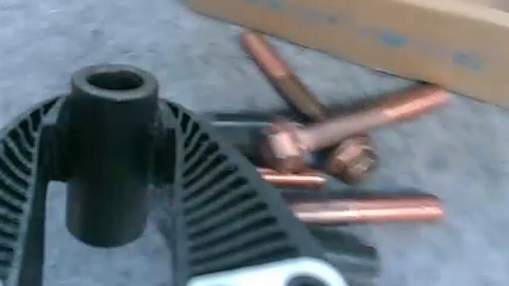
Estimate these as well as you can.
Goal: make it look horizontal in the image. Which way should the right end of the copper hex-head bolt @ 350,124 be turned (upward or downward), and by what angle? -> Turn it 19 degrees down
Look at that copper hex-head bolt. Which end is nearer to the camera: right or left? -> Left
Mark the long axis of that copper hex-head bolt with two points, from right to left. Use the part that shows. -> 447,91 and 262,155
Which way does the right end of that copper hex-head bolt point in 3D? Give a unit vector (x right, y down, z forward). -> x=0.85, y=-0.30, z=0.43
